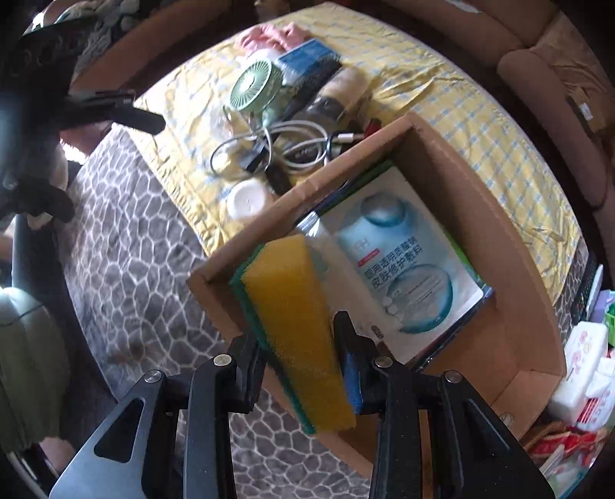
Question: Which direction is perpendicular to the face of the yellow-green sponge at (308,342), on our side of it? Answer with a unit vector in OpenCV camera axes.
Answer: (-0.05, 0.13, -0.99)

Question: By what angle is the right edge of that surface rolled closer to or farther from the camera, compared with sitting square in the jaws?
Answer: 4° closer

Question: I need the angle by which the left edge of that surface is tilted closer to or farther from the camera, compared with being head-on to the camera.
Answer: 3° farther

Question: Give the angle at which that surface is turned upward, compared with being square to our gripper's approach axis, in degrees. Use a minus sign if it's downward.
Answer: 6

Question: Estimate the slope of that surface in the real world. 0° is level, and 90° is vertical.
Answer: 17°

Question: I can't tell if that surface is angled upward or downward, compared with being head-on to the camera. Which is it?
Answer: down

